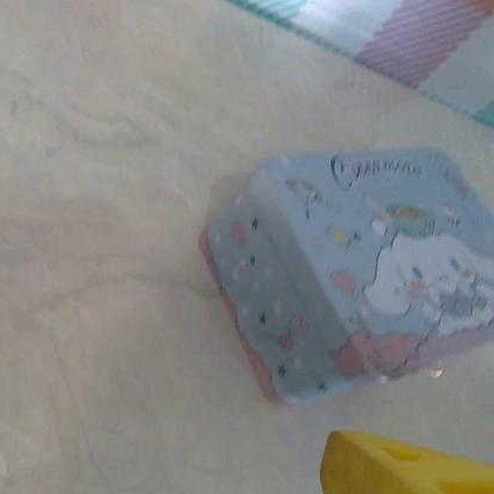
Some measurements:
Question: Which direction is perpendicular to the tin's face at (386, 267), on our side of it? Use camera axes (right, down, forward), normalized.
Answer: (0.53, -0.50, -0.69)

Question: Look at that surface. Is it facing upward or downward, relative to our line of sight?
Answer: Up.

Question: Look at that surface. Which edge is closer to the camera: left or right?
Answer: Left.

